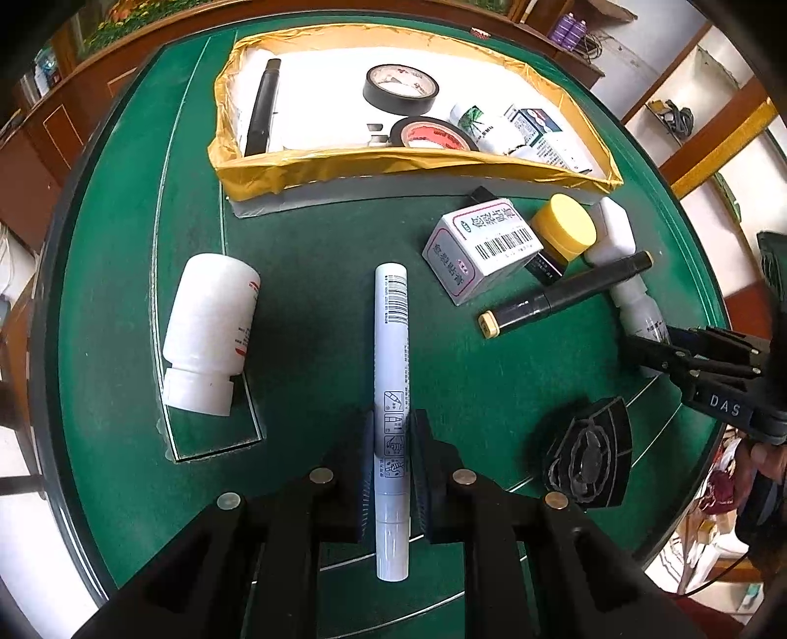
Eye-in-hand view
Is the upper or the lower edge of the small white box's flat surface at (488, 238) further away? Upper
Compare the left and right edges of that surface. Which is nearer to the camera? Left
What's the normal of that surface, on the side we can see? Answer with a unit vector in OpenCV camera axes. x=0.19, y=-0.35, z=-0.92
